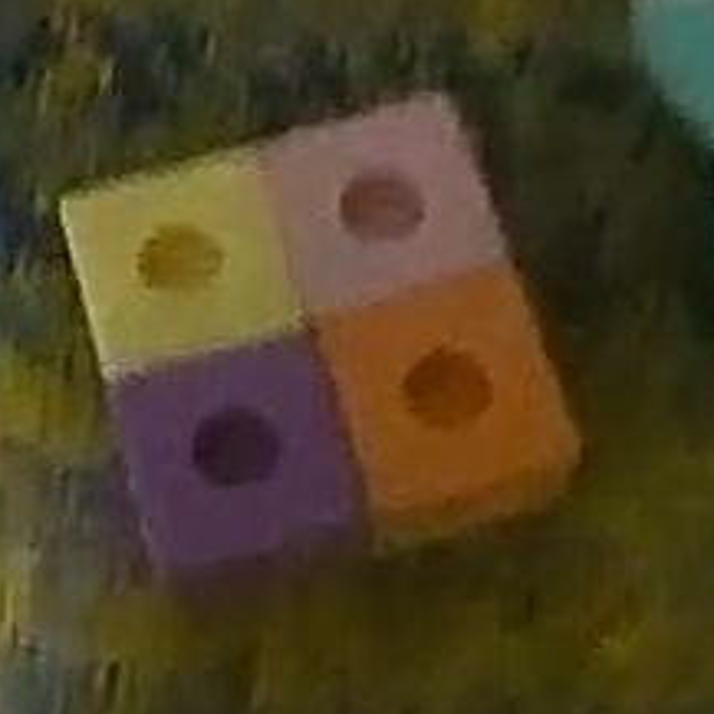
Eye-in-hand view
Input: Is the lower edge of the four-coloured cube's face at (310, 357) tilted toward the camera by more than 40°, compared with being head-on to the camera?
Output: no
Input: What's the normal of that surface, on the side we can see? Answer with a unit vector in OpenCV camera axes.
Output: x=0.02, y=-0.32, z=-0.95
